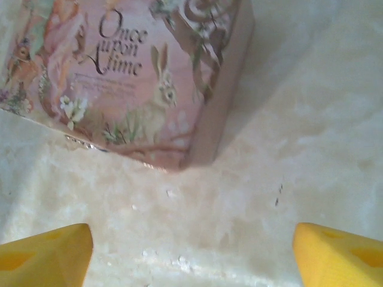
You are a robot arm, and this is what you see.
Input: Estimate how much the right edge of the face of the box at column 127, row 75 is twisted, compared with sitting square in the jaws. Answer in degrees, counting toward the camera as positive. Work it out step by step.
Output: Normal (right, down, forward): [-0.36, -0.09, -0.93]
Line between the fingertips: [1.00, 0.00, 0.00]
Result: 21
